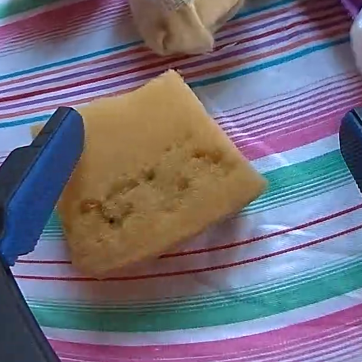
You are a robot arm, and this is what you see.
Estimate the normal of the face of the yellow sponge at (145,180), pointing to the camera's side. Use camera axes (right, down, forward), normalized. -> [-0.15, -0.08, -0.99]
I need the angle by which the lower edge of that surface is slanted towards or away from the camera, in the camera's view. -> towards by 5 deg
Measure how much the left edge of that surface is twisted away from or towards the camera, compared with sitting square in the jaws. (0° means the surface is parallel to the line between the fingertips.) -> away by 4 deg
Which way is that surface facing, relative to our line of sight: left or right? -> left
